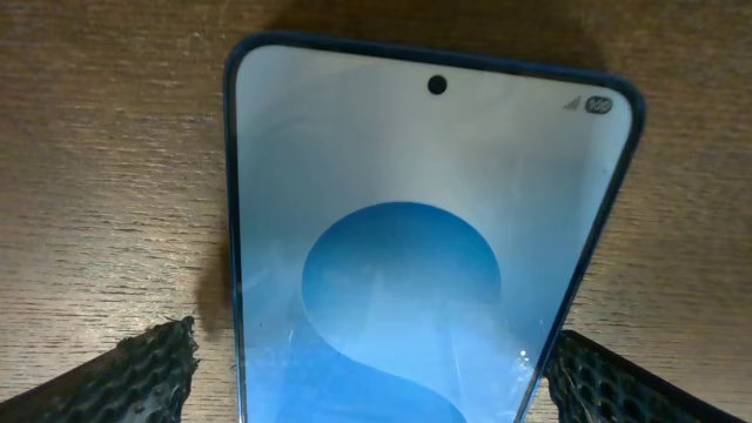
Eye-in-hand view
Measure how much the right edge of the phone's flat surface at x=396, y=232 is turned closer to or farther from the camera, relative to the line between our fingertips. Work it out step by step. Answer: Normal (right, down, forward): (-0.03, 0.39, -0.92)
Line between the fingertips: (1.00, 0.01, 0.00)
Result: Closer to the camera by 1 deg
